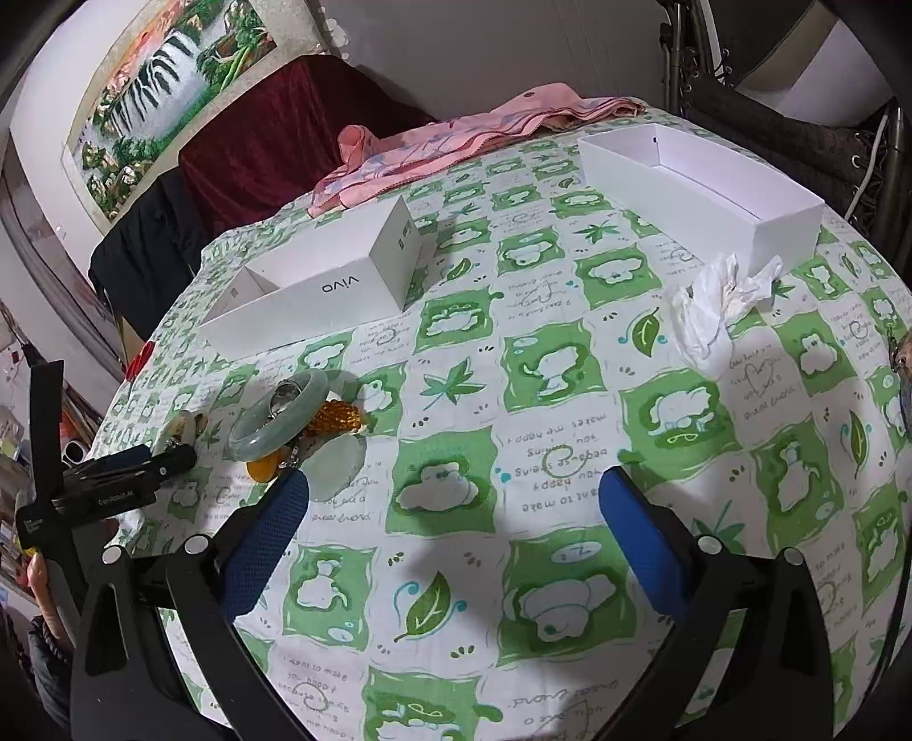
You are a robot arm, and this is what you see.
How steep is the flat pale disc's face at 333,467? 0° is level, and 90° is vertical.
1 degree
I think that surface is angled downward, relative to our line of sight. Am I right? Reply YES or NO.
NO
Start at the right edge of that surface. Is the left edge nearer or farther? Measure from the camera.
farther
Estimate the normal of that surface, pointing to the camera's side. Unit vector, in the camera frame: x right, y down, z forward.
x=-0.31, y=-0.62, z=-0.72
